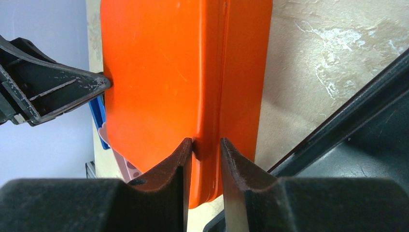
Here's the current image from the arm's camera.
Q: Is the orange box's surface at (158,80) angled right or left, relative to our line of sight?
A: left
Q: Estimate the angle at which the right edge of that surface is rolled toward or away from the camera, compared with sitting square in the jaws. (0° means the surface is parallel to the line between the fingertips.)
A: toward the camera by 46 degrees
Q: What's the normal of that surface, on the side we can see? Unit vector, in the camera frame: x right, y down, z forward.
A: x=-0.74, y=0.15, z=-0.66
